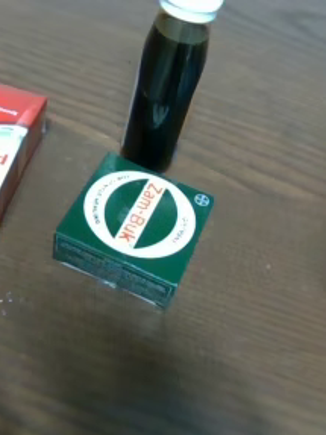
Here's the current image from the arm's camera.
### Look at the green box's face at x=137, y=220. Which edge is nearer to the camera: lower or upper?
the lower edge

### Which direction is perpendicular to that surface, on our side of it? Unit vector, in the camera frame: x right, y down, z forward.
(0.21, -0.63, -0.75)

